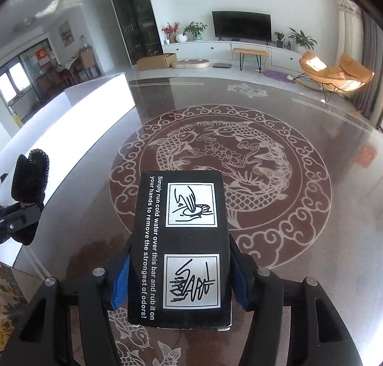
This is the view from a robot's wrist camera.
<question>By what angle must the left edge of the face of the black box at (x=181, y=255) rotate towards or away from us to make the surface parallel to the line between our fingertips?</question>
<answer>turn it towards us by 3°</answer>
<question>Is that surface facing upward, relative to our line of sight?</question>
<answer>yes</answer>
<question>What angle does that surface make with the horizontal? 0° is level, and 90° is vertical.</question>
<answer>8°</answer>
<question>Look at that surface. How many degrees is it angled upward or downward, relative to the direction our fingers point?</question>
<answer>up by 45°</answer>
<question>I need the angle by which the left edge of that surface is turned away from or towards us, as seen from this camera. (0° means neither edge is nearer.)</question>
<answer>away by 2°</answer>
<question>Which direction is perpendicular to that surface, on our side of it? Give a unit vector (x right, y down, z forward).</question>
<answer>x=0.01, y=-0.54, z=-0.84</answer>
